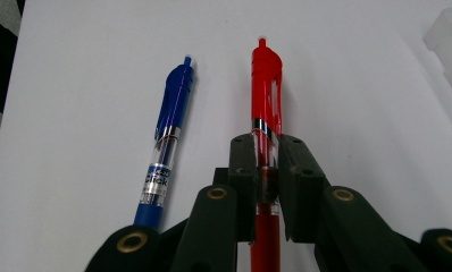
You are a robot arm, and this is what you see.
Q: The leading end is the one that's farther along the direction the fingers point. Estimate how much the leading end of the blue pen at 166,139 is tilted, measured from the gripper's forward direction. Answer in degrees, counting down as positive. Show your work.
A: Ends: upper 184,55; lower 146,228
Axis, lower to upper (right, down, forward): [0.10, -0.90, 0.41]
Fingers: [0.05, -0.31, 0.95]
Result: -47
